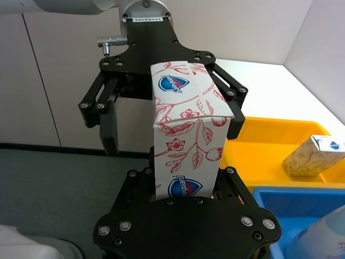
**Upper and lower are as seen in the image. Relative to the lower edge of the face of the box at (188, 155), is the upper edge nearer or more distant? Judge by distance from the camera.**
Nearer.

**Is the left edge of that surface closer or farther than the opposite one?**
Closer.

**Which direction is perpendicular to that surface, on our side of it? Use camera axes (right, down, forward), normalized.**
[0.12, 0.60, -0.79]

